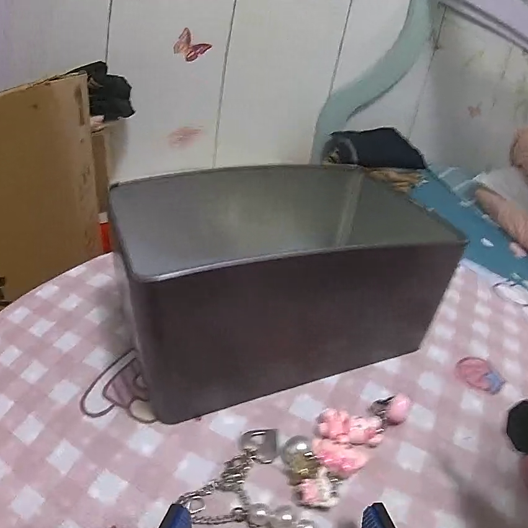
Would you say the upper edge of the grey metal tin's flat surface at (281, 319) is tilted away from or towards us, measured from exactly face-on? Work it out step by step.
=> Normal (right, down, forward): x=0.41, y=0.50, z=-0.76
Result: Towards us.
